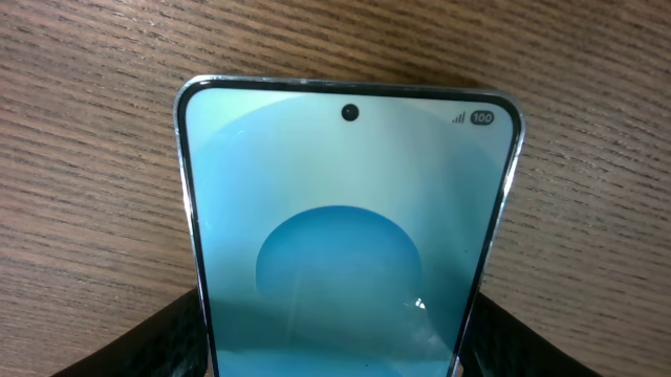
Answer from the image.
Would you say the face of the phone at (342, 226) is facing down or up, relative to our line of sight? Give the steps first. Normal (right, down, forward): (0.00, 0.39, -0.92)
Result: down
